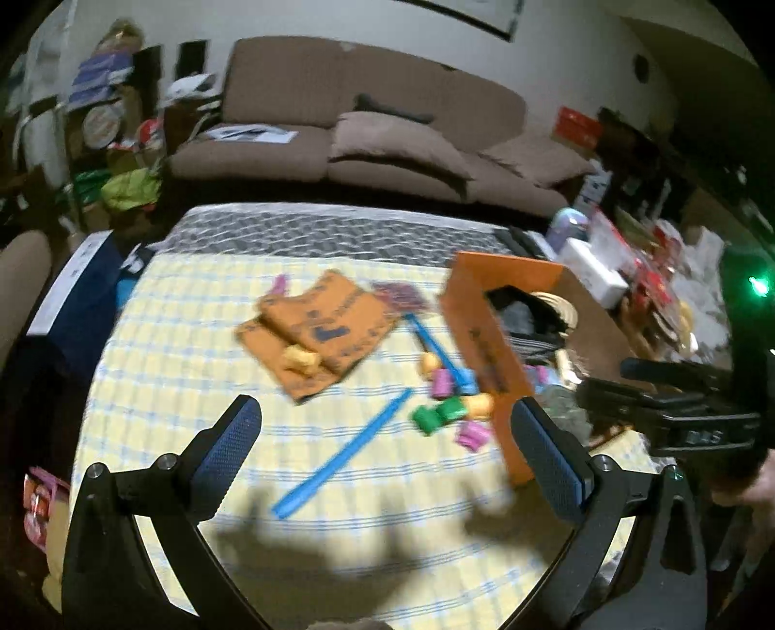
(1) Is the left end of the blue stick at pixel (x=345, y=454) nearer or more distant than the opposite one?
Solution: nearer
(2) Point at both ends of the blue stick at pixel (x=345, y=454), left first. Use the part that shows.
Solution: (x=276, y=515) and (x=411, y=388)
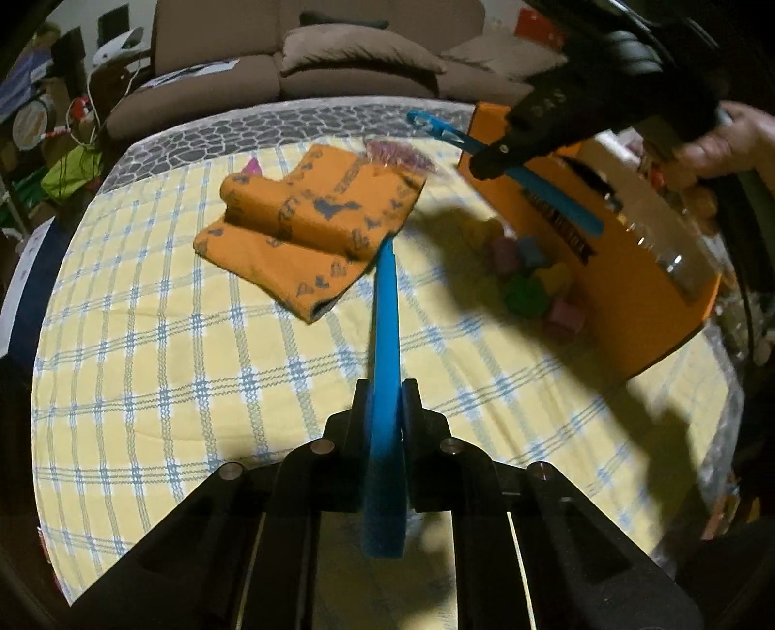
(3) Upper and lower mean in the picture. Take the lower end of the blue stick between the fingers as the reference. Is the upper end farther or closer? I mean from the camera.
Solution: farther
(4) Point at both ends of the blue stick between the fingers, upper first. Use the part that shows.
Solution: (x=385, y=239) and (x=388, y=558)
